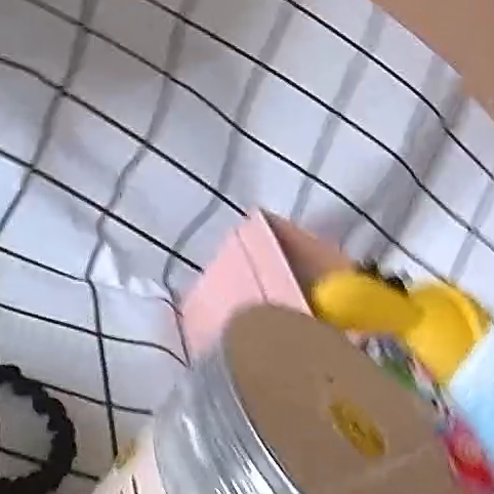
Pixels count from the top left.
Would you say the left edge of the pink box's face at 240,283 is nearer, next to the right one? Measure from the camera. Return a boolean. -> false
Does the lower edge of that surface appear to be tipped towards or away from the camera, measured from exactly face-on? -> towards
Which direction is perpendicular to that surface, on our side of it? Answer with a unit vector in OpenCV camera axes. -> [-0.78, -0.38, -0.50]
